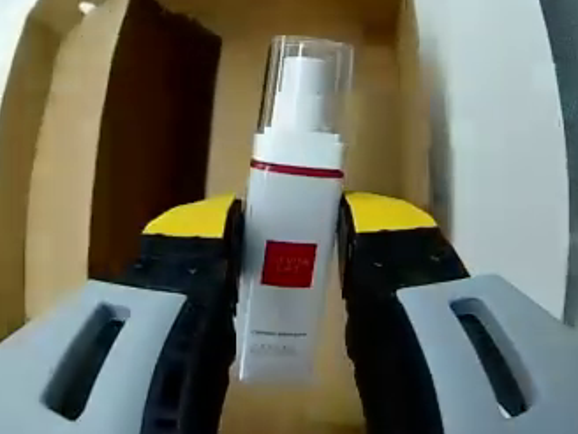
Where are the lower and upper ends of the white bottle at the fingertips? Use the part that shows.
<268, 384> and <313, 39>
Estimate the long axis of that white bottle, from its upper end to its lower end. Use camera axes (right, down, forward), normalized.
(-0.12, 0.98, 0.18)
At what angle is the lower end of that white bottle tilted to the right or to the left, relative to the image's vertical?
7° left
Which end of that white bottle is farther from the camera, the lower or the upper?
lower
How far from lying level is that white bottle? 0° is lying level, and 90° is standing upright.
6°
